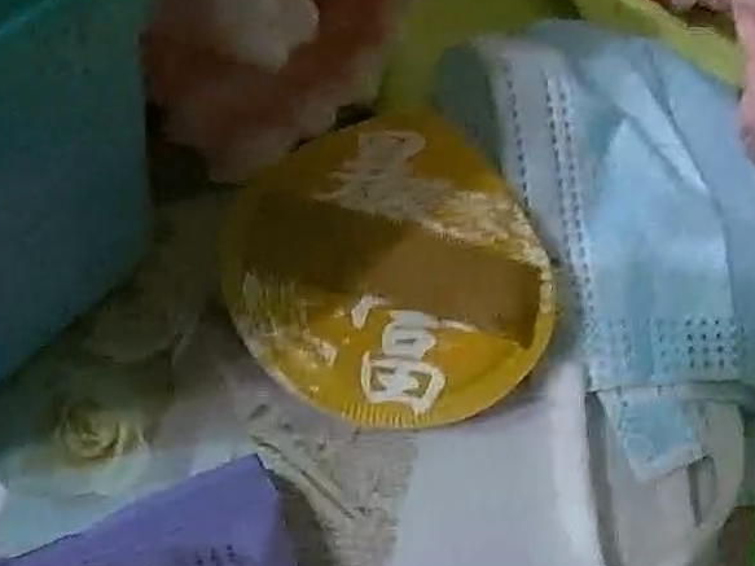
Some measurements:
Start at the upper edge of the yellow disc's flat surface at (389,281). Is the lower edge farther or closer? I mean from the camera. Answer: Closer
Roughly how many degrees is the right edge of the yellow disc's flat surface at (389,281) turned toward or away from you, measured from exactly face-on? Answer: Away from me by 11°
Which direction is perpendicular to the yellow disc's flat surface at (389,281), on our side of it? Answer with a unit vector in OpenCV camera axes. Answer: (0.16, -0.43, -0.89)
